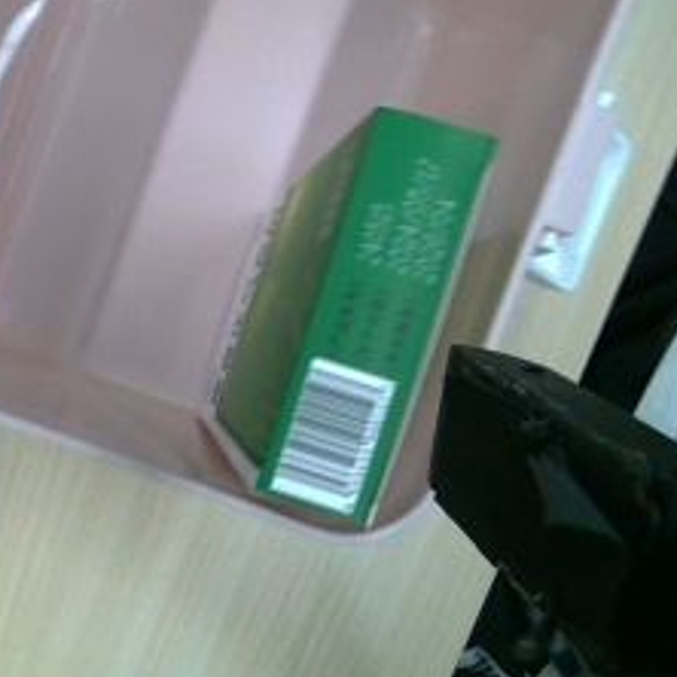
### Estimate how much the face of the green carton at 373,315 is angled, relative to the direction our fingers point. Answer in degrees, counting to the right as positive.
0

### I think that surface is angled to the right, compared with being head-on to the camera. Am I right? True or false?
True.

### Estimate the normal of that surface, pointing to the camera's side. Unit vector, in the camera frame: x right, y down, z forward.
[0.31, 0.04, -0.95]

